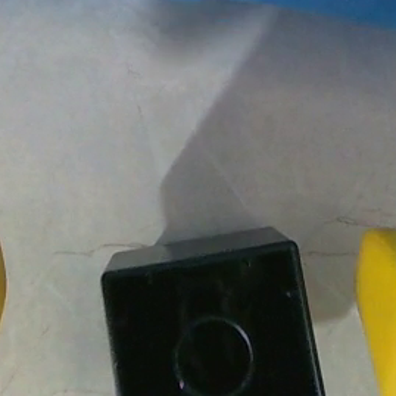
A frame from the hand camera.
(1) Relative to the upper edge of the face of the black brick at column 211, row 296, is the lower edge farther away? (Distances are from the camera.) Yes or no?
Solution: Yes.
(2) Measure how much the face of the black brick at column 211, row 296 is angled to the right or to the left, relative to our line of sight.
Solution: To the right by 4°.
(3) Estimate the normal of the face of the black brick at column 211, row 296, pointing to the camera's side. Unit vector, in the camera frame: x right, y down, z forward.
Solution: [0.04, 0.17, -0.98]
